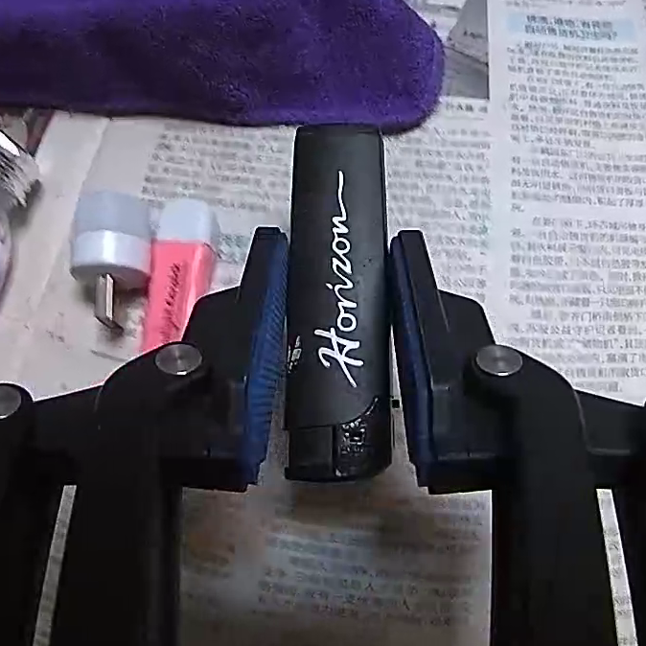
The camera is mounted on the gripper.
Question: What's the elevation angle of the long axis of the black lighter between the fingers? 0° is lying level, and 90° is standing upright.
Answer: 6 degrees

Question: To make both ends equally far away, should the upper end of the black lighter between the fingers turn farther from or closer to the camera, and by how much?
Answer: turn it closer to the camera by 12 degrees

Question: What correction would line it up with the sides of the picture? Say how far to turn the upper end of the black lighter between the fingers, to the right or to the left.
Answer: turn it left by 1 degree

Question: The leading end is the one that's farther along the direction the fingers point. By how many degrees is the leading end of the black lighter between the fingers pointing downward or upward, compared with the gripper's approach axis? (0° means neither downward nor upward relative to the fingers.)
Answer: up by 45 degrees

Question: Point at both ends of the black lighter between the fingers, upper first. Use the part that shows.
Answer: 338,126 and 335,483

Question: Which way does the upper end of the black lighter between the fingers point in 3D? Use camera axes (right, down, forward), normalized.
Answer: (0.02, -0.99, 0.15)

